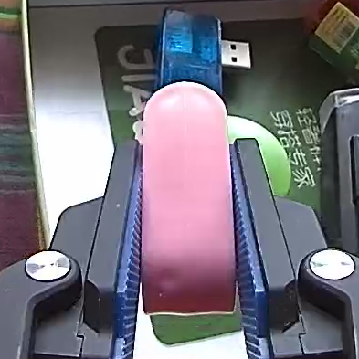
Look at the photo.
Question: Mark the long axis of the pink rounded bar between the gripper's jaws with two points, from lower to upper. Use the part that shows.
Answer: [189, 313] and [181, 82]

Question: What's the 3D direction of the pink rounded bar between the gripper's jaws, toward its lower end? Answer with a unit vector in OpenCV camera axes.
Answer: [0.03, 0.94, -0.34]

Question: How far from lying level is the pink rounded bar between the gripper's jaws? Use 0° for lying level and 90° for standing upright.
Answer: 5 degrees

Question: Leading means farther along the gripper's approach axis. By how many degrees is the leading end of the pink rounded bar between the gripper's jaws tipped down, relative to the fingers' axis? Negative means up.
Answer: -38

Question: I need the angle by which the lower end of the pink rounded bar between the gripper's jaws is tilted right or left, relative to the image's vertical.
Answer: 2 degrees right

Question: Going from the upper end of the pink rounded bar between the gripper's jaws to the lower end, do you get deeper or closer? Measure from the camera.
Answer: closer

